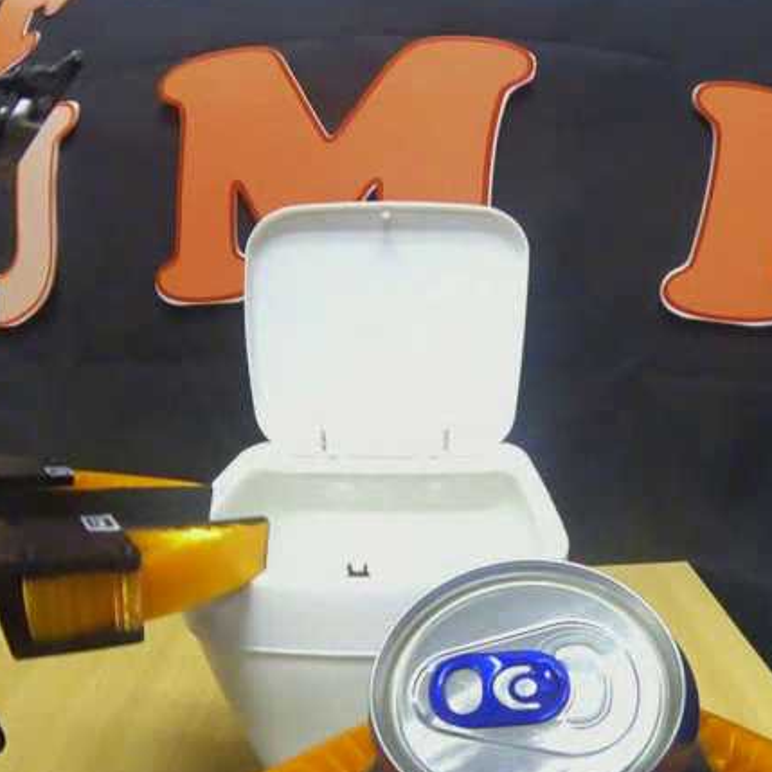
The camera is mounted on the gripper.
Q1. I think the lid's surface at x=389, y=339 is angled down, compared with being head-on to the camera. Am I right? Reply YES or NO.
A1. YES

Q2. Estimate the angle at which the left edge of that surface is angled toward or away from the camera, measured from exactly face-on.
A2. away from the camera by 6°

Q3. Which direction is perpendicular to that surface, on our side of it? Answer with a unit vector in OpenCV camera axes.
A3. x=-0.10, y=0.29, z=-0.95

